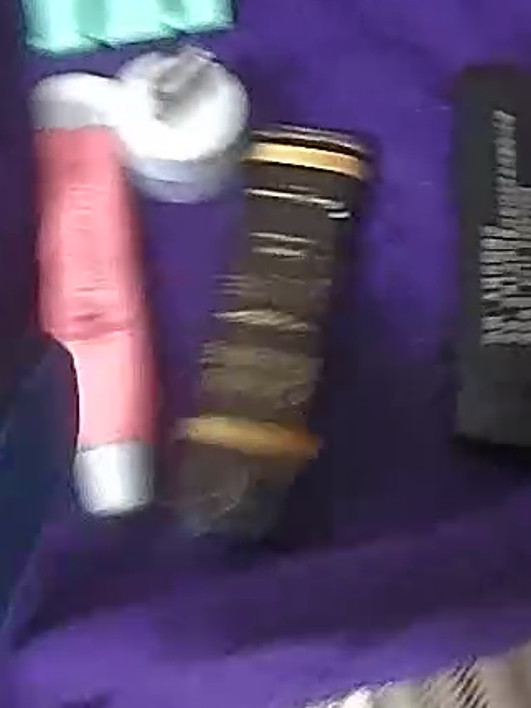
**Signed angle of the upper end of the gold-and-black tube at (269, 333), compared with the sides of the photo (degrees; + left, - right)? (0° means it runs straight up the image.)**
-11

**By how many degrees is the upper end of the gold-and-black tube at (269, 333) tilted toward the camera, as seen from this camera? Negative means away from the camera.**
-19

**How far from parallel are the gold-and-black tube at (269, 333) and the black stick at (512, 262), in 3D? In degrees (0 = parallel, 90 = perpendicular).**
5°

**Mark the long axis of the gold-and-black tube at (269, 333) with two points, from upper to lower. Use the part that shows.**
(310, 125) and (230, 541)

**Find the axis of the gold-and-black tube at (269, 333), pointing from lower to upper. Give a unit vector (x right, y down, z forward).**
[0.18, -0.94, 0.30]

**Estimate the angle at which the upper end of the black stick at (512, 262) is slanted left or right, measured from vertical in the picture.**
1° left

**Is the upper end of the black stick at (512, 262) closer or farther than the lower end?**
Farther

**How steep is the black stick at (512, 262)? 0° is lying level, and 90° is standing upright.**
1°

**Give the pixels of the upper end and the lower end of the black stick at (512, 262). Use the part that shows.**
(507, 66) and (514, 458)

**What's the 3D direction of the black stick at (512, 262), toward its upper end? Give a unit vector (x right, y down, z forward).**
[0.09, -0.95, 0.31]

